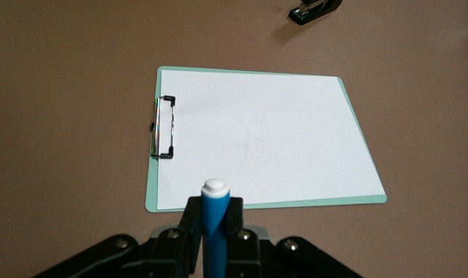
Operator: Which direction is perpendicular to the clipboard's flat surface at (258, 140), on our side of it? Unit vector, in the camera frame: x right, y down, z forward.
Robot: x=0.18, y=-0.50, z=-0.85
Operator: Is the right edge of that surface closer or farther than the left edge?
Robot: Farther
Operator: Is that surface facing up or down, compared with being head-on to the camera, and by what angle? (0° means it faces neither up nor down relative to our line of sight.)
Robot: 31 degrees up
